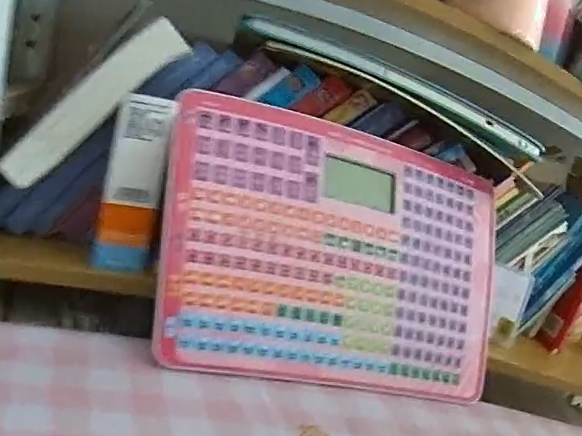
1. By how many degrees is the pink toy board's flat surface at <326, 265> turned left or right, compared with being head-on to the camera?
right by 30°
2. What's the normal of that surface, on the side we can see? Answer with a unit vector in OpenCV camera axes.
[0.44, -0.16, -0.88]
